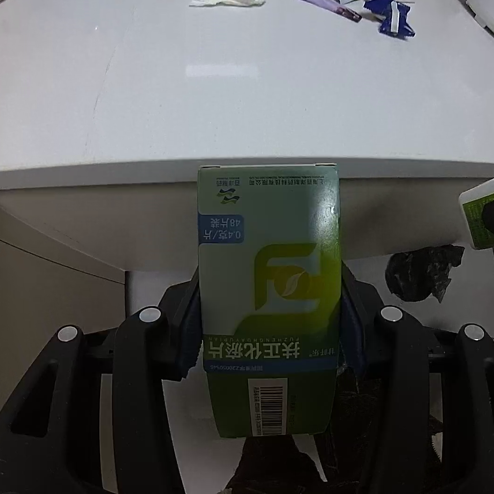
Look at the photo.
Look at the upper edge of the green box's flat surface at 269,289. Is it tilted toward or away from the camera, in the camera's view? toward
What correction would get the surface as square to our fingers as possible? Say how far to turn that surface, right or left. 0°
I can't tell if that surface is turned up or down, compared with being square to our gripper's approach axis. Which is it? up
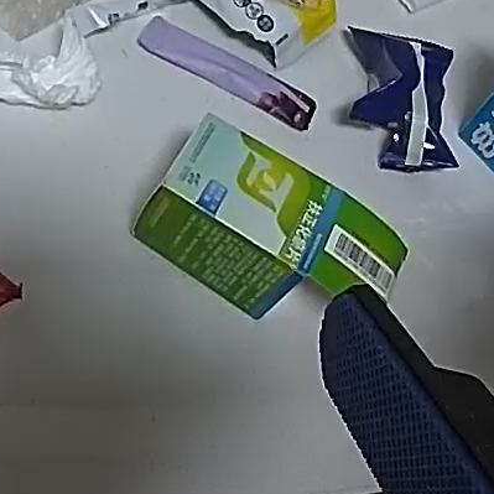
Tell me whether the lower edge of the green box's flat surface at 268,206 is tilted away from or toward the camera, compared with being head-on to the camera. toward
